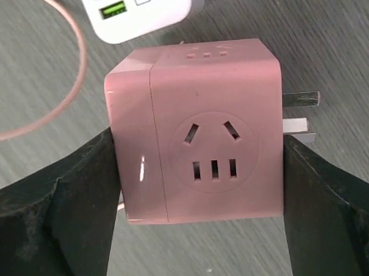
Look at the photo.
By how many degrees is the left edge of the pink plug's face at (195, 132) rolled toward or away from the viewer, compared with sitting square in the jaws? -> 1° away
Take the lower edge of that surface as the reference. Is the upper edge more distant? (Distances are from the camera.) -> no
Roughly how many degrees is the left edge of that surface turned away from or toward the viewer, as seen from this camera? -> 3° away
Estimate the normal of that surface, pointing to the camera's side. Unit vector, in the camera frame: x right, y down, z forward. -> [-0.08, 0.34, -0.94]
